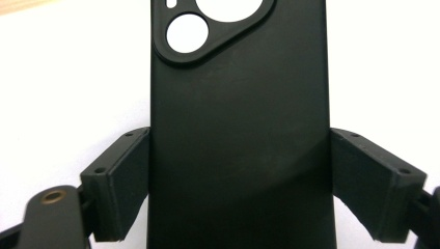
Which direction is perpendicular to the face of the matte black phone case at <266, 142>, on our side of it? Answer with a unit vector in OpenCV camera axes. [0.09, 0.05, -0.99]
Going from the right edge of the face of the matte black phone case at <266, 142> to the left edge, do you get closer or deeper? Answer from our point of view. Closer.
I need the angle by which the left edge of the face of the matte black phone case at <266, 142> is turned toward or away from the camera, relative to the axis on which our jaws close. 5 degrees toward.
